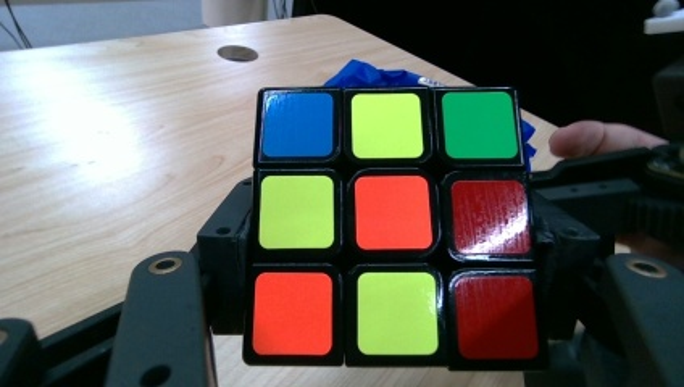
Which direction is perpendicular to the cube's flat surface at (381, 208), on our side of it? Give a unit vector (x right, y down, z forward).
(-0.04, -0.19, -0.98)
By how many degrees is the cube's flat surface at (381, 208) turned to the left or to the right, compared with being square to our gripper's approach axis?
to the left by 3 degrees
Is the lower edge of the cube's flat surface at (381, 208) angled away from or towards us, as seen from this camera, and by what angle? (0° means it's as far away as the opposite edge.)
towards us by 8 degrees
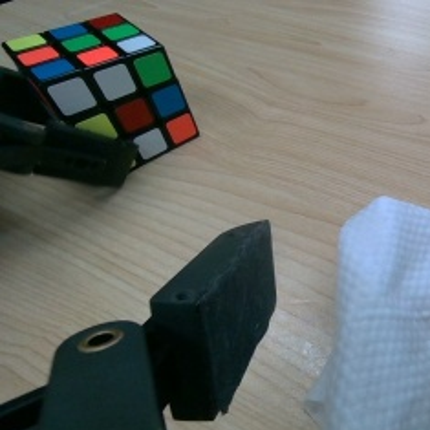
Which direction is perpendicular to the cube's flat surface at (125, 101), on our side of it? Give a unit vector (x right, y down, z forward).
(0.49, 0.50, -0.72)
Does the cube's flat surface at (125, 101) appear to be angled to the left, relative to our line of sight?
no
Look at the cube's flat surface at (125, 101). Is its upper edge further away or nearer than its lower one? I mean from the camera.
nearer
